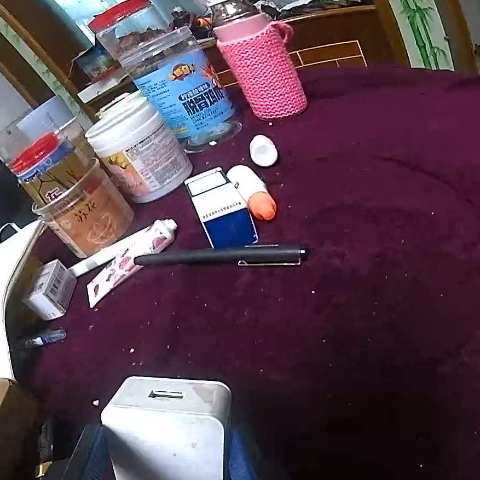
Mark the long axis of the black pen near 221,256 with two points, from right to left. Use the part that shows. 308,256 and 133,260
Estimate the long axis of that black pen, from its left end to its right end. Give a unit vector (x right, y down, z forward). (0.90, -0.05, -0.42)
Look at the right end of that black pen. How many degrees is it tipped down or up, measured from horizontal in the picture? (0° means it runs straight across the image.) 1° up
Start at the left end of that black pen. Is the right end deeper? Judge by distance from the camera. no
